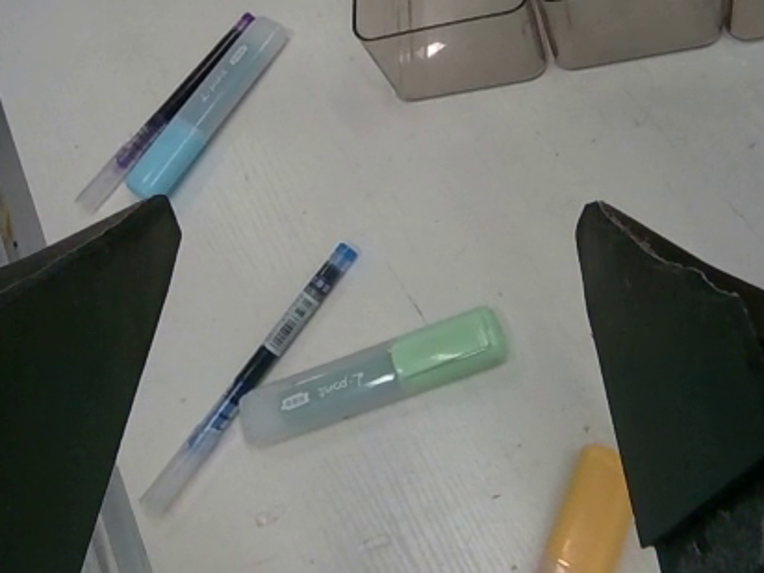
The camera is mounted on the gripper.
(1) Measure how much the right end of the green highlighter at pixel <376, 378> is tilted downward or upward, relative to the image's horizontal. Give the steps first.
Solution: Ends: right <503, 331>; left <242, 426>
Result: Up by 20°.
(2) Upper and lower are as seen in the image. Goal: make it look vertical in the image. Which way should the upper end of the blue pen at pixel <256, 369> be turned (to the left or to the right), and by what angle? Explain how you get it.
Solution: Ends: upper <350, 246>; lower <147, 510>
Result: Turn it left by 38°.
